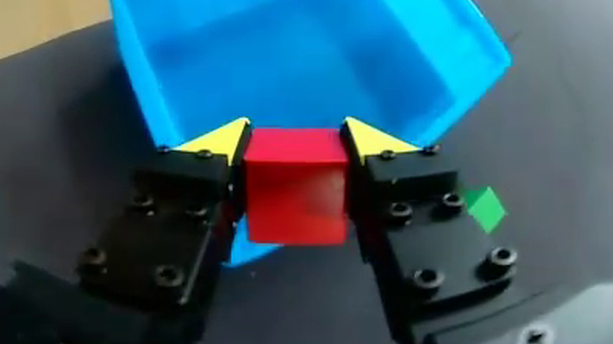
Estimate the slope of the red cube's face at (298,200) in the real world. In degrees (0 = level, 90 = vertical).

25 deg

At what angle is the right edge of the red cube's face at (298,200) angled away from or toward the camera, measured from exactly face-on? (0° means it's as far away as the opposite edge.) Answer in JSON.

{"direction": "away", "degrees": 1}

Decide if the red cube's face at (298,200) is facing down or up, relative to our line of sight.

Down

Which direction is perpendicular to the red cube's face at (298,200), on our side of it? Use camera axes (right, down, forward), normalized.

(0.04, 0.33, -0.94)

